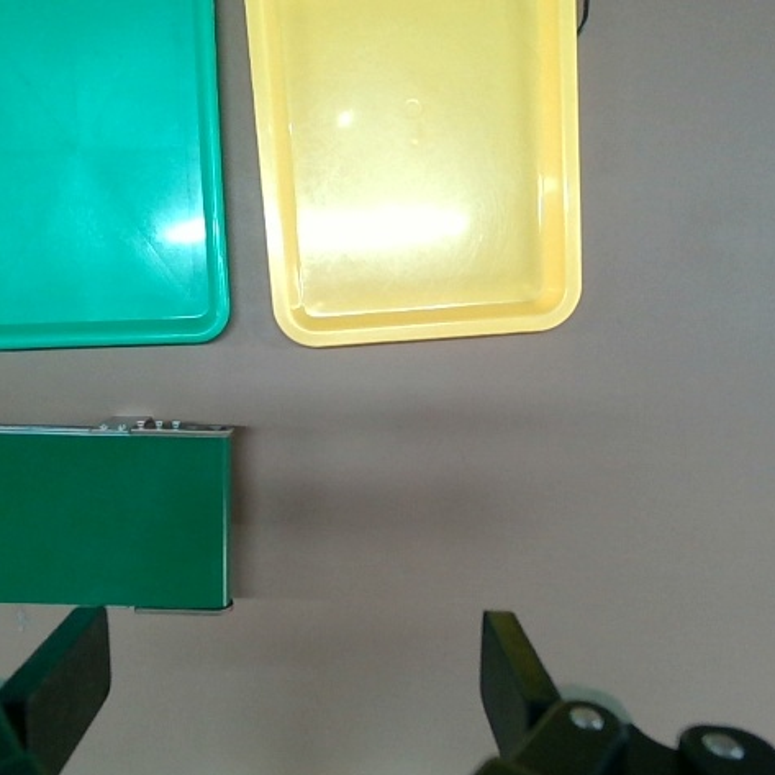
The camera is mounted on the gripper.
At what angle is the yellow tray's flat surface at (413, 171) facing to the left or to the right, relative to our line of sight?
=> 6 deg right
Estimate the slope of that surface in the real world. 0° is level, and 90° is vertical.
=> 1 deg
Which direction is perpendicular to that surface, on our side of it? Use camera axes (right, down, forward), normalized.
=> (0.07, 0.14, -0.99)
